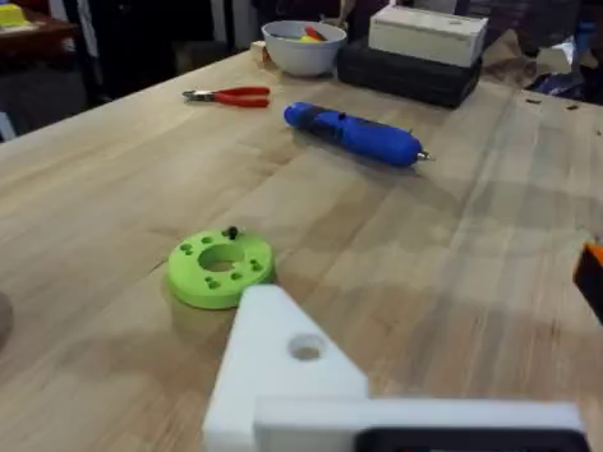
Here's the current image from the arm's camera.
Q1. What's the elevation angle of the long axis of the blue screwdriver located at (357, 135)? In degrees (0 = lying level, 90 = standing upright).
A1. 2°

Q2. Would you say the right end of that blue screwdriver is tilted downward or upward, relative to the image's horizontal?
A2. down

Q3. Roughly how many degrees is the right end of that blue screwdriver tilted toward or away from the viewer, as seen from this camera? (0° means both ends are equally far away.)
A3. toward by 31°

